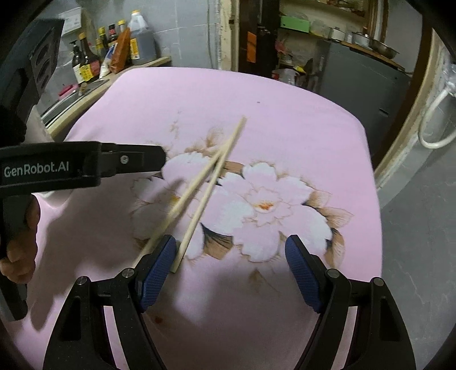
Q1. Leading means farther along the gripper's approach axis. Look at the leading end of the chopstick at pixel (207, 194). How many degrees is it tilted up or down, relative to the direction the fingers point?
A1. up by 40 deg

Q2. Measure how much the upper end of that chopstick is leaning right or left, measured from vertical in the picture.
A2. right by 24 deg

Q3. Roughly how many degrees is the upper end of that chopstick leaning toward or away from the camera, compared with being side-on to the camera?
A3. away by 40 deg

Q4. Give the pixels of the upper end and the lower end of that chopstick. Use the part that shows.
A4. (244, 116) and (173, 272)

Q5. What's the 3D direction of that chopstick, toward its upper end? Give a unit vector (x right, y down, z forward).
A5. x=0.30, y=-0.76, z=0.58

